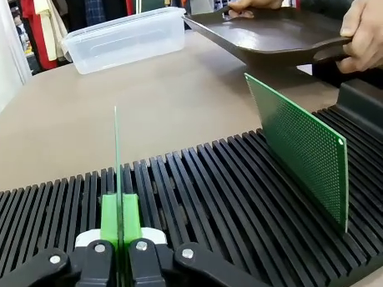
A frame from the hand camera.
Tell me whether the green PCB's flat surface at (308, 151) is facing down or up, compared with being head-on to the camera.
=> Down.
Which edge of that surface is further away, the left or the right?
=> Left.
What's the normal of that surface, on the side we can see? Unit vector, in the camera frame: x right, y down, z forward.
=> [-0.89, 0.45, -0.03]
